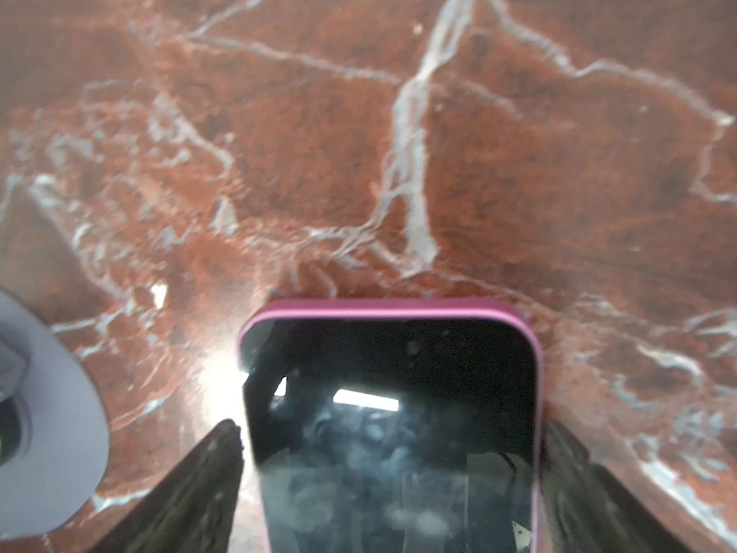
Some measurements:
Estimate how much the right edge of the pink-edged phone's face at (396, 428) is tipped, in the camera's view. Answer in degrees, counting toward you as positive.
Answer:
5
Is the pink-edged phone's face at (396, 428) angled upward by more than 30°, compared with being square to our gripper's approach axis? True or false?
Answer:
false
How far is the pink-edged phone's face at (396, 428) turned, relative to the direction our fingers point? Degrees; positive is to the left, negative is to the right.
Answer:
5
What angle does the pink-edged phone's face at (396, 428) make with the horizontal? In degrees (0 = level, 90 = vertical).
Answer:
1°
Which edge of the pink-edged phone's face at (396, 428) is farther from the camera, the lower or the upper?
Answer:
lower
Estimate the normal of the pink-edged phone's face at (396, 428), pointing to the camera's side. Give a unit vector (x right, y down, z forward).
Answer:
[-0.14, 0.35, -0.93]
